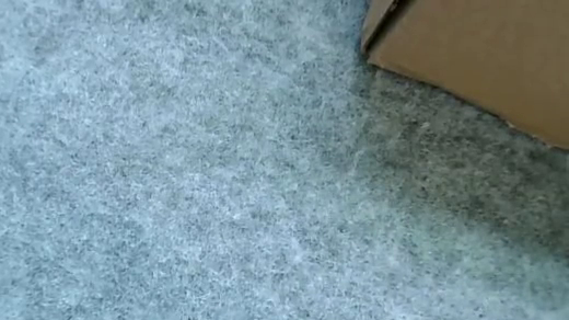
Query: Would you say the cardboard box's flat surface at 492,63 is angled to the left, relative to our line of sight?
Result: Yep
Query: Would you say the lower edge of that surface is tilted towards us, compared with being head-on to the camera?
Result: Nope
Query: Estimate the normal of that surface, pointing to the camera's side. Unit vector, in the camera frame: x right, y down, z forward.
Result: x=-0.32, y=0.89, z=-0.33
